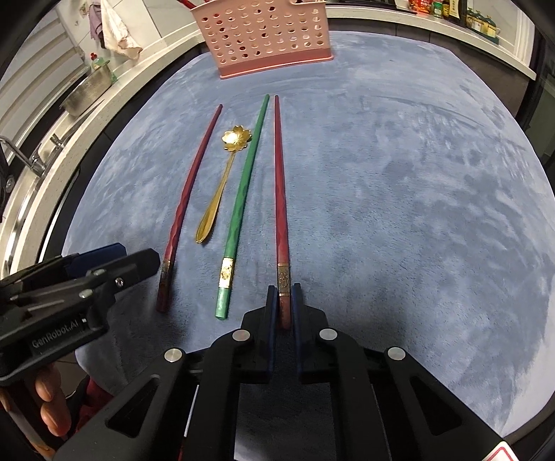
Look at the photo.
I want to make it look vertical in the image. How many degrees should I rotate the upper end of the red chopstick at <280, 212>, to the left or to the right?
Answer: Turn it right by 2°
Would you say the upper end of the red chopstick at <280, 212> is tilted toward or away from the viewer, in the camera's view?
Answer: Away
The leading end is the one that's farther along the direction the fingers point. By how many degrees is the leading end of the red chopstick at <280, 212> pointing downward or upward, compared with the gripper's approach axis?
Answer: Up by 50°
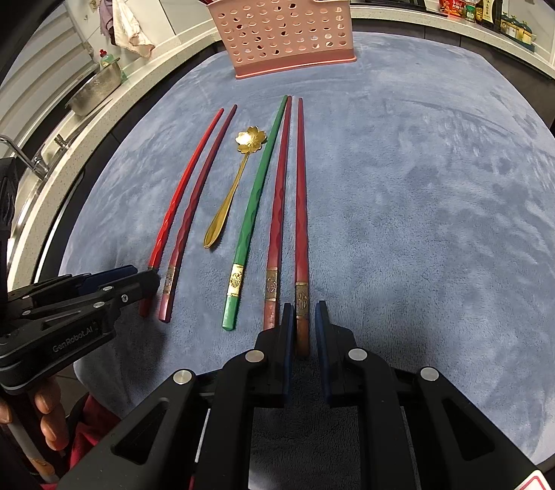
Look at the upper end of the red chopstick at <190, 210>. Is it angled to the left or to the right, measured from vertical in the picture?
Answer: Right
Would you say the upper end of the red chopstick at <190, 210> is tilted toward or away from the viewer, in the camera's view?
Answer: Away
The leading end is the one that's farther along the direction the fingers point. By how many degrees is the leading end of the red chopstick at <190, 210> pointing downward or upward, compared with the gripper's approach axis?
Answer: Up by 52°
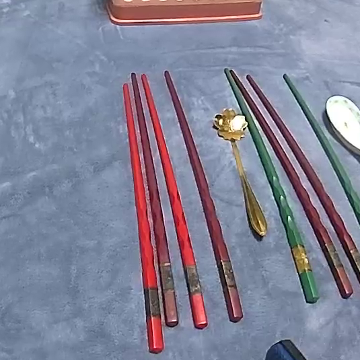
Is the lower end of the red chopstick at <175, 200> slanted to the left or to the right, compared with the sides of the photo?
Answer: Right
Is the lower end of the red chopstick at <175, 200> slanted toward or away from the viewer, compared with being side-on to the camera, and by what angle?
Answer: Toward by 40°
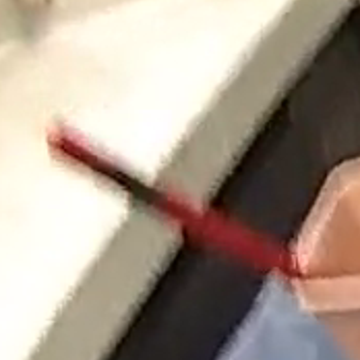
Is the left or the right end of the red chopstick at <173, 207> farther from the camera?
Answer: Right
